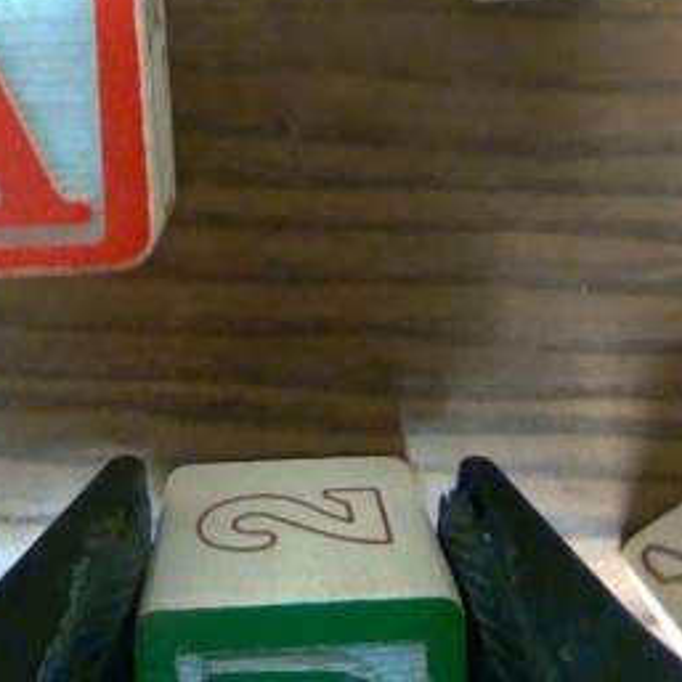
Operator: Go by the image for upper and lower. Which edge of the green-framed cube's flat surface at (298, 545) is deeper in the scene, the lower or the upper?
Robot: Upper.
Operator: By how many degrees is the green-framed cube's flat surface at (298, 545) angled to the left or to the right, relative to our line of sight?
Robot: Left by 4°.
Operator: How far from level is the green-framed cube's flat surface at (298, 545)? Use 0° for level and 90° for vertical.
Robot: 88°.
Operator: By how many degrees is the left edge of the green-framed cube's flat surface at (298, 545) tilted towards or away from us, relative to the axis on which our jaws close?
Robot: Away by 3°.
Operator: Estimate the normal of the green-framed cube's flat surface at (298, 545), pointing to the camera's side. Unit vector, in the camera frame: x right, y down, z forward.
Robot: [-0.03, -0.96, -0.27]
